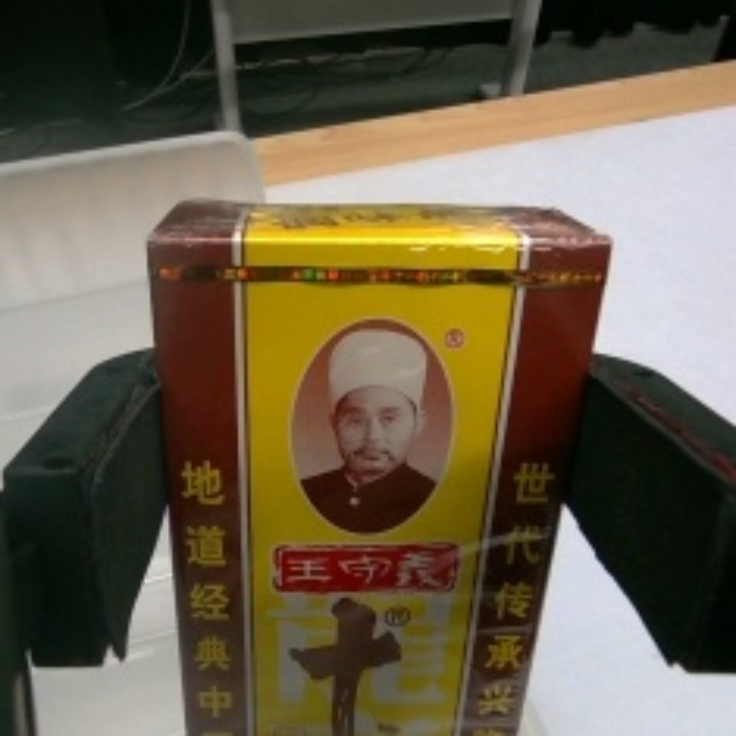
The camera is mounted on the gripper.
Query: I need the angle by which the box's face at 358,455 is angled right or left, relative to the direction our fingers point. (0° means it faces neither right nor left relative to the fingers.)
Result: right by 1 deg
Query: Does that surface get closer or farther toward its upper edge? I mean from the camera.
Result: closer
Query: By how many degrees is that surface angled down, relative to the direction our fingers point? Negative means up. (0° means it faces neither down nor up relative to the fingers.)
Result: 2
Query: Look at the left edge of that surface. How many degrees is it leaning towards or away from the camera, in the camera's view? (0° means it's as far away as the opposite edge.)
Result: towards by 6 deg
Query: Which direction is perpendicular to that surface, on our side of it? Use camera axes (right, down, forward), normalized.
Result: [0.11, 0.34, -0.94]
